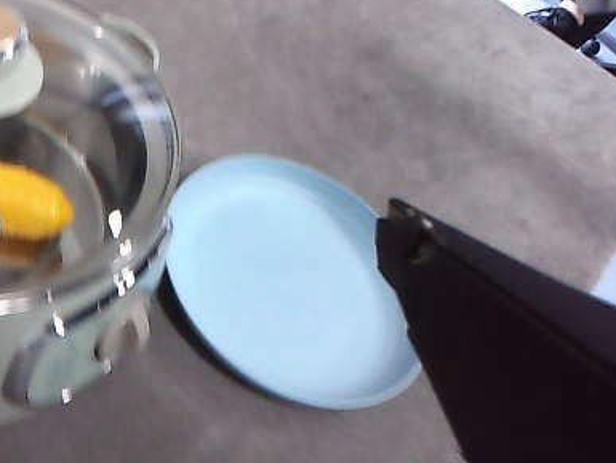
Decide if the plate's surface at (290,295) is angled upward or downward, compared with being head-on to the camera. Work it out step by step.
Normal (right, down, forward): x=0.40, y=-0.59, z=-0.71
Result: Up
